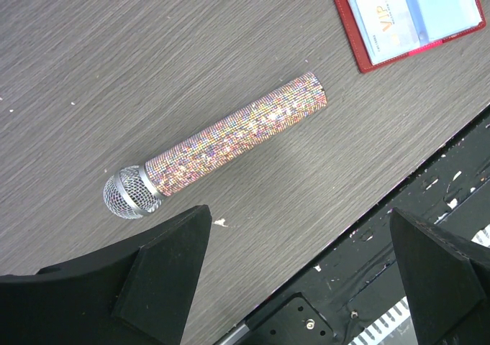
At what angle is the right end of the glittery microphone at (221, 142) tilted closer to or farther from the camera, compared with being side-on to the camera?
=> Closer by 5 degrees
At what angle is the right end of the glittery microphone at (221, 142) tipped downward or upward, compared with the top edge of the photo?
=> Up by 30 degrees
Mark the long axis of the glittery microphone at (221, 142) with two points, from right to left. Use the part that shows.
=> (322, 85) and (108, 207)
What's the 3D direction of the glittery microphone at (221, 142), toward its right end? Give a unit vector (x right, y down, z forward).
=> x=0.86, y=-0.51, z=-0.06
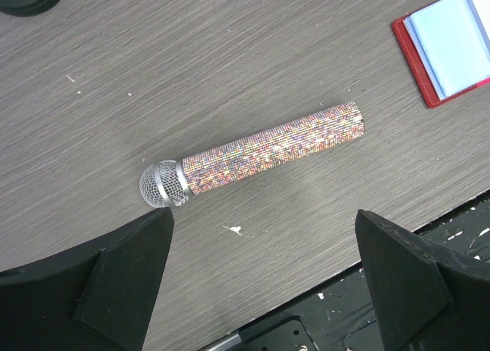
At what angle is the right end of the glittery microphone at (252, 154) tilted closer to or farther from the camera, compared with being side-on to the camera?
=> 0 degrees
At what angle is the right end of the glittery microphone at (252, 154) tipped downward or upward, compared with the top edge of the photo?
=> Up by 20 degrees
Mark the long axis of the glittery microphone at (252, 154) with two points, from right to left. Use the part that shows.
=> (362, 115) and (142, 195)
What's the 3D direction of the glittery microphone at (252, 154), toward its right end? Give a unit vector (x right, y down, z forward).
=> x=0.94, y=-0.34, z=-0.05
